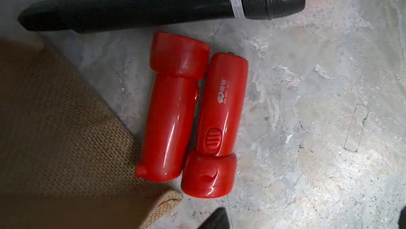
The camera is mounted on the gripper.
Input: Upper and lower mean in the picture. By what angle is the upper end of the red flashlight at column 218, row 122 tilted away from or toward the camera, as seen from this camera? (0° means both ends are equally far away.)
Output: Toward the camera by 7 degrees.
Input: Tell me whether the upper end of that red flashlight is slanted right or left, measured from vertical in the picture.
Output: Right.
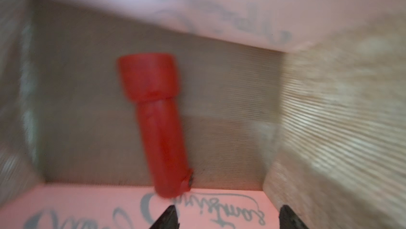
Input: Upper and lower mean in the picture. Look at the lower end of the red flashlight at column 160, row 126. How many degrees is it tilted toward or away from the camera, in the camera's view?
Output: Away from the camera by 14 degrees.
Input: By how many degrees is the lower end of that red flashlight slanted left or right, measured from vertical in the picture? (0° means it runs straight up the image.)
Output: Right by 11 degrees.
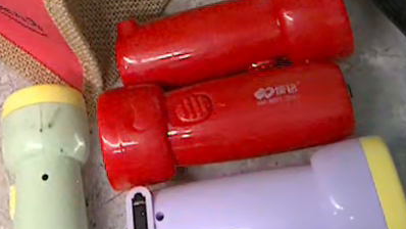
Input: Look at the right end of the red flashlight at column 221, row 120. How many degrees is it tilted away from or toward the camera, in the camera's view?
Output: 0 degrees.
